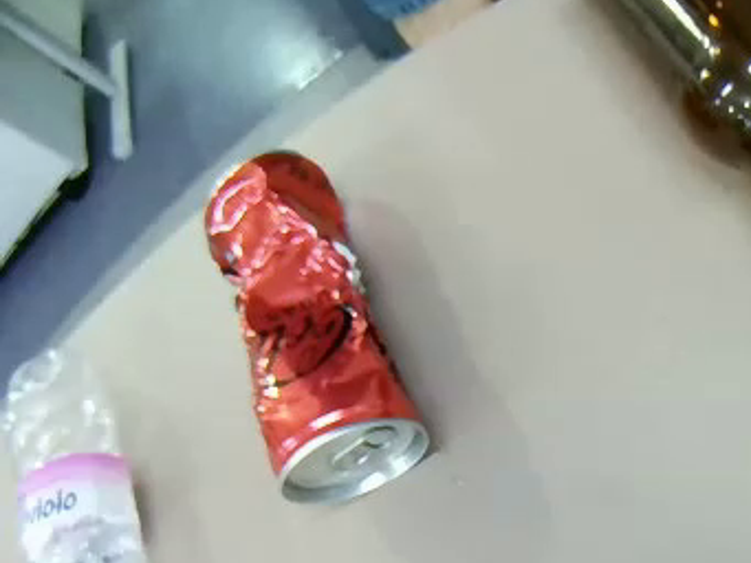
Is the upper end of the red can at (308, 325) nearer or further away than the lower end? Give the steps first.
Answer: Ends: upper (264, 153); lower (363, 496)
Axis, lower to upper (right, down, forward): [-0.28, -0.77, 0.58]
Result: Further away
